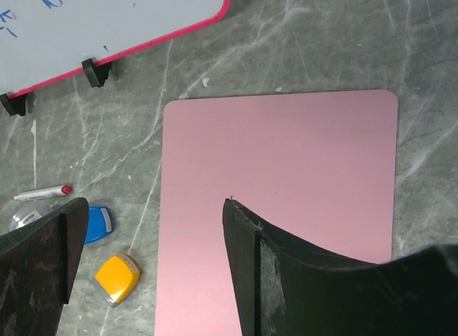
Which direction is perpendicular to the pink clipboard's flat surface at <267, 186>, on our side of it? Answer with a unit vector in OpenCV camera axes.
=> x=-0.24, y=-0.01, z=-0.97
